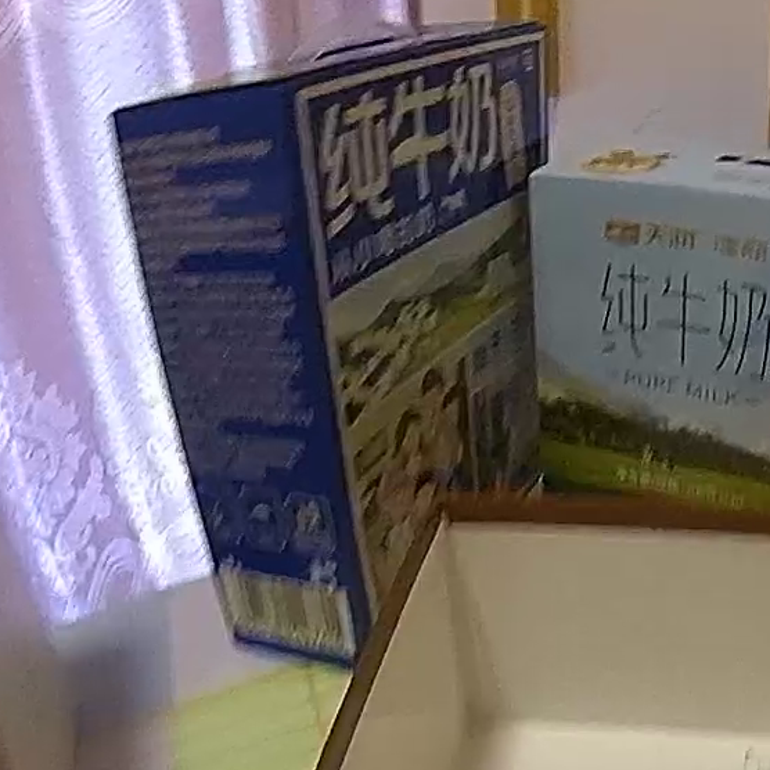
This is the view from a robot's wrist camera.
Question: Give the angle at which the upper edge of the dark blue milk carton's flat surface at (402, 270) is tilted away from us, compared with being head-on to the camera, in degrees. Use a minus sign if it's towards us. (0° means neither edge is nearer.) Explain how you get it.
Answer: Normal (right, down, forward): x=0.85, y=0.10, z=-0.51
Result: -7

